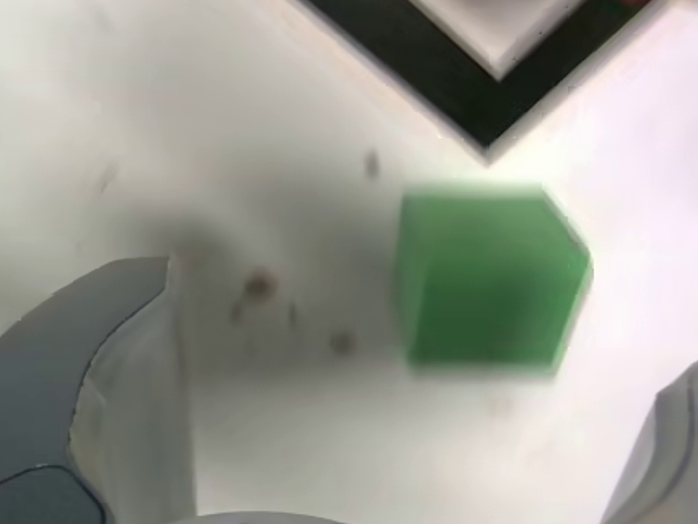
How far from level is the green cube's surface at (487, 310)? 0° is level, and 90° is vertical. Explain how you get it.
Normal (right, down, forward): [0.08, 0.50, -0.86]
Up: [0.10, 0.54, -0.83]
Result: 3 deg.

